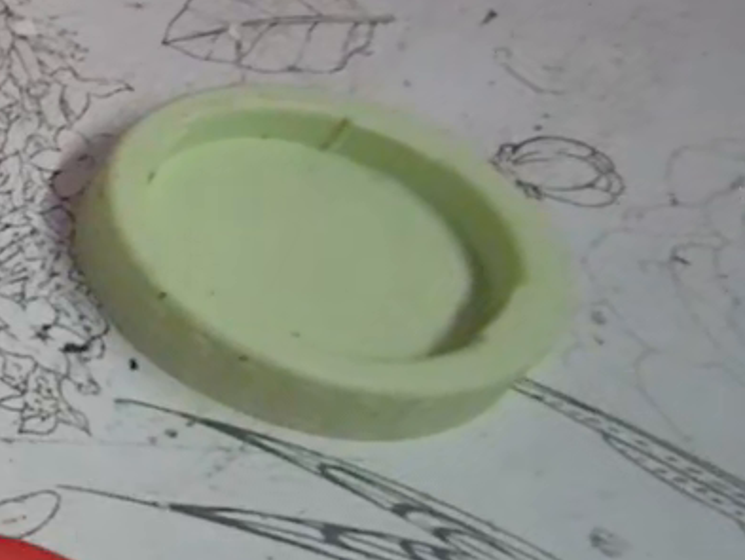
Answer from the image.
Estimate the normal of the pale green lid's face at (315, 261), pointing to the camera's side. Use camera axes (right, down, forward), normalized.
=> x=0.45, y=-0.56, z=-0.69
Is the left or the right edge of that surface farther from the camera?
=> Right.
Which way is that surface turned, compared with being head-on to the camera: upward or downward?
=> Up.
